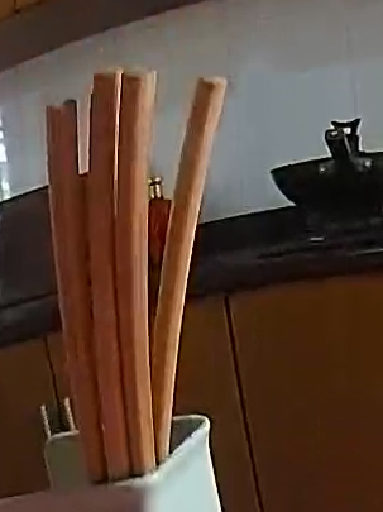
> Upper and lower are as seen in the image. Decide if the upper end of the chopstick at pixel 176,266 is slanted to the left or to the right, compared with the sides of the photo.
Right
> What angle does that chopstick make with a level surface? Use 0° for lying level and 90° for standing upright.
61 degrees
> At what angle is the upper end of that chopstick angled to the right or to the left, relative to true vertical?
15 degrees right
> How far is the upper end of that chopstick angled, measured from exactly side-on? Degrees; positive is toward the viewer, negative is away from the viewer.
28
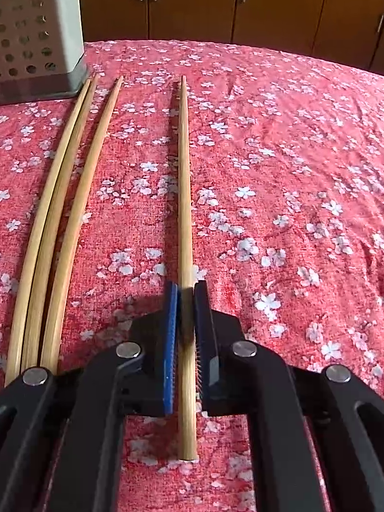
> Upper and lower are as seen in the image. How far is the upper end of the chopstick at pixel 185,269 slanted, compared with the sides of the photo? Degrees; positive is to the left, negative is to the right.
1
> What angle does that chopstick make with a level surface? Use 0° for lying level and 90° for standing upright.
1 degree
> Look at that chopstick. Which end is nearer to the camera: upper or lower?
Lower
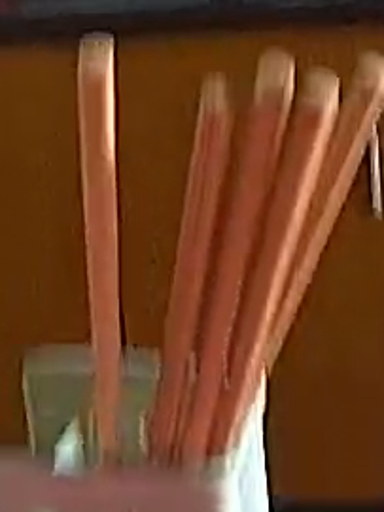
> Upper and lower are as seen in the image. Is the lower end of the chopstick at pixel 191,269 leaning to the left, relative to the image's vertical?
Yes
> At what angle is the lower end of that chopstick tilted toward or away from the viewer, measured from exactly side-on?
45 degrees away
